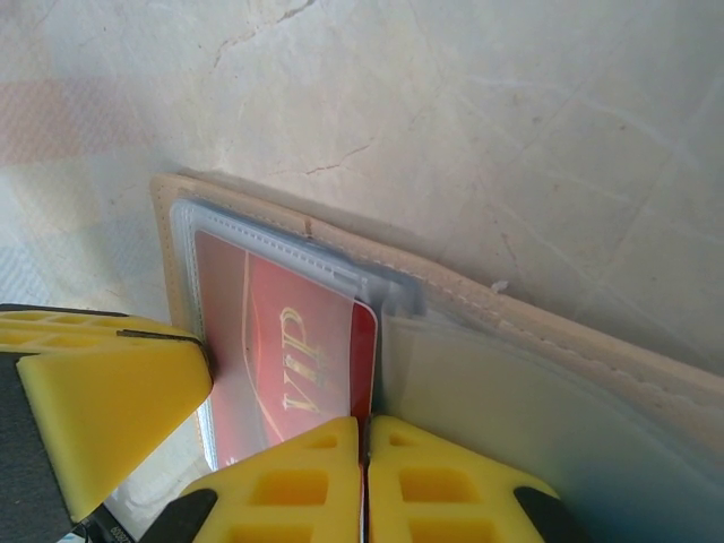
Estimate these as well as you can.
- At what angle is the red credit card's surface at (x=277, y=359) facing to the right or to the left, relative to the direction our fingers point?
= 40 degrees to the left
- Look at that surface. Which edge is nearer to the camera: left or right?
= The right edge
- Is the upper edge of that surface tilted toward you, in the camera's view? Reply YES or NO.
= YES
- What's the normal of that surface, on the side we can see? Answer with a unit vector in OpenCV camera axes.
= [-0.64, 0.26, -0.72]
